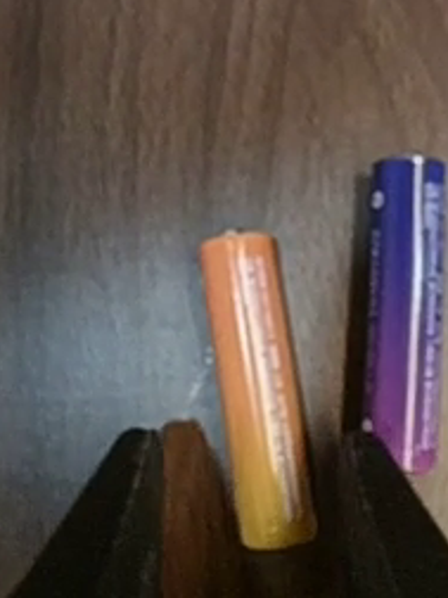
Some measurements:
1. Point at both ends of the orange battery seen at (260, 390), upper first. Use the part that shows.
(238, 230) and (283, 550)
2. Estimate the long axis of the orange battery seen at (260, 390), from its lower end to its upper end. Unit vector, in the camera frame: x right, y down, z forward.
x=-0.13, y=-0.99, z=0.03
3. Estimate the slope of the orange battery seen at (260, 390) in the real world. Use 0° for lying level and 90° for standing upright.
3°
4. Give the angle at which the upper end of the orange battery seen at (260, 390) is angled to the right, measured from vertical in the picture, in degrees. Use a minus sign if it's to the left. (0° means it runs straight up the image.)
-8
